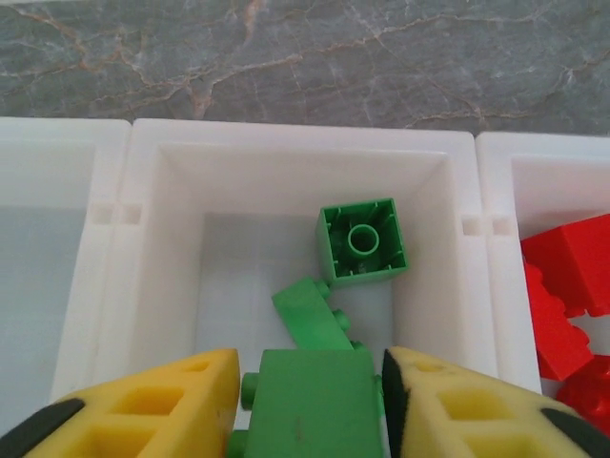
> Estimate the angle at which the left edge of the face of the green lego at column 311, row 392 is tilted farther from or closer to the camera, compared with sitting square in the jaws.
0 deg
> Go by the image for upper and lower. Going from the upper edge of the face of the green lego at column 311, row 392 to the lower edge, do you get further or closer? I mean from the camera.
closer
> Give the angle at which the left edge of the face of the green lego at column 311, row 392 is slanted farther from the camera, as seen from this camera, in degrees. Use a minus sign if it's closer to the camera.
0
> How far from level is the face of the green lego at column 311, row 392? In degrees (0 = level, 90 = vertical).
31 deg
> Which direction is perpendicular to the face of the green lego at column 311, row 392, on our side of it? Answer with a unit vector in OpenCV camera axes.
x=-0.02, y=-0.73, z=-0.68
